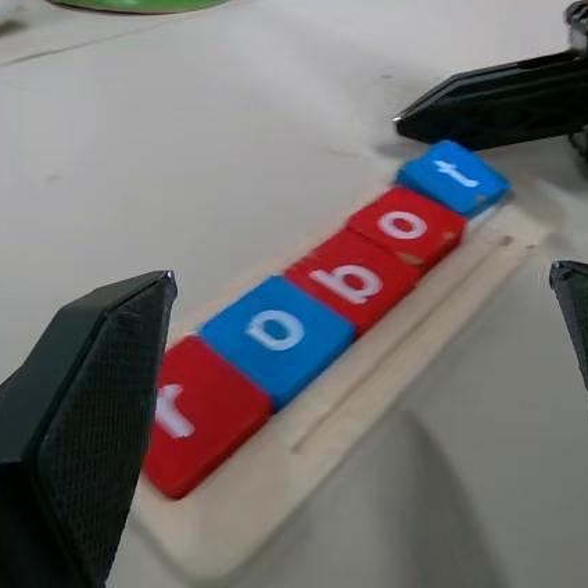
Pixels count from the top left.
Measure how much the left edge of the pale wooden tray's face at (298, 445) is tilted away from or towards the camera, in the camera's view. 7 degrees towards the camera
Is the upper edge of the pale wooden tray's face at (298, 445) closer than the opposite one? no
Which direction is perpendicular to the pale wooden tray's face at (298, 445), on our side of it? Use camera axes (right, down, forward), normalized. x=0.11, y=-0.62, z=-0.78
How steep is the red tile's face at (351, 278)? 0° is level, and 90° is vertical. 1 degree
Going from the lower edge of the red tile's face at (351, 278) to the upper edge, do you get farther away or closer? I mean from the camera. farther away
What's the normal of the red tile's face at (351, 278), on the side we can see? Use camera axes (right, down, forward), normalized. x=0.04, y=-0.70, z=-0.71
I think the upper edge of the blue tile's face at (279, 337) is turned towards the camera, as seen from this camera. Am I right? no
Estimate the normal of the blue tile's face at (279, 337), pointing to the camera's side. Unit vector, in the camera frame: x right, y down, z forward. x=0.05, y=-0.67, z=-0.74
